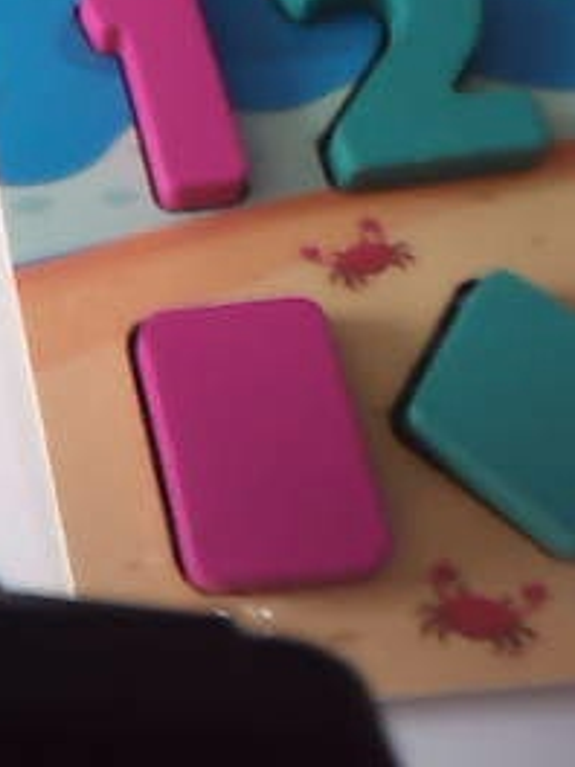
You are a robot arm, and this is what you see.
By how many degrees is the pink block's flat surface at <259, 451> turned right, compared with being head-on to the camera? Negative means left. 8
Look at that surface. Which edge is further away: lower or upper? Upper.
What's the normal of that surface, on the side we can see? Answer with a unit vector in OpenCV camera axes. x=0.15, y=-0.29, z=-0.95
